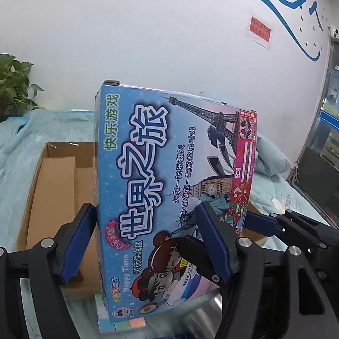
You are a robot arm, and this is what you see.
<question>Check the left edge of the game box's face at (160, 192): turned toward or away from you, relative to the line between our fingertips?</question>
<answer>Toward</answer>
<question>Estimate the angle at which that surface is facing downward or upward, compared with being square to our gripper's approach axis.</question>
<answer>Up by 7°</answer>
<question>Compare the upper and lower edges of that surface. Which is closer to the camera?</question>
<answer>Upper</answer>
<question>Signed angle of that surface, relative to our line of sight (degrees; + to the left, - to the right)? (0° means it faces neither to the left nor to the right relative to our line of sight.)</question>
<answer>-28</answer>
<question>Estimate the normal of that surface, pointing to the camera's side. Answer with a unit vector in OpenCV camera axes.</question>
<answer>[0.48, 0.20, -0.85]</answer>
